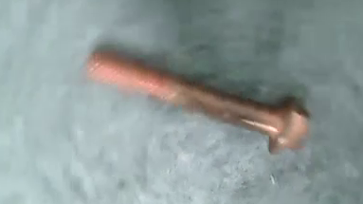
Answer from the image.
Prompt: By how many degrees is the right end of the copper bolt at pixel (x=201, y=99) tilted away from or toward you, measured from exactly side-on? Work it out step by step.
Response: Ends: right (x=307, y=134); left (x=87, y=61)
Axis, left to right (right, down, forward): x=0.95, y=0.30, z=0.02
Result: 4 degrees away

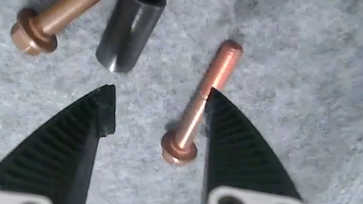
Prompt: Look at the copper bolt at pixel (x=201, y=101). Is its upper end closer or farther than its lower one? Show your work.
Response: Ends: upper (x=234, y=41); lower (x=168, y=162)
Axis, lower to upper (right, down, forward): x=0.37, y=-0.73, z=-0.57
Result: closer

